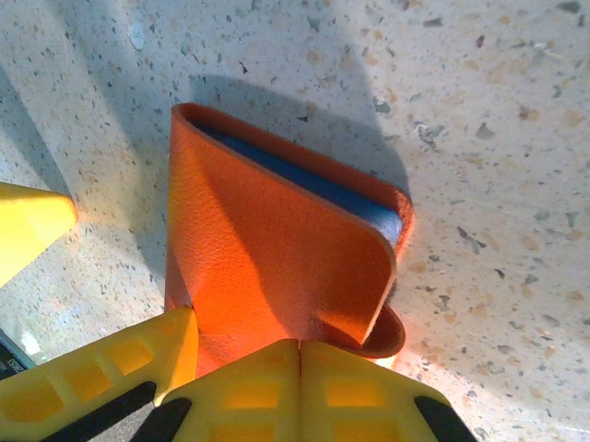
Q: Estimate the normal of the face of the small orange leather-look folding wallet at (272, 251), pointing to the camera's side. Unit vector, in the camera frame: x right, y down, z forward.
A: [-0.48, 0.34, -0.81]
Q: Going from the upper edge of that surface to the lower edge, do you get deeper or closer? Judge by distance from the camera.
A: Deeper
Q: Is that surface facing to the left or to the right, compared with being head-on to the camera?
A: Left
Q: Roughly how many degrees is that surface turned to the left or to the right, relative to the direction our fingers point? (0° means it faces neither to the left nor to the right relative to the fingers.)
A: 28° left
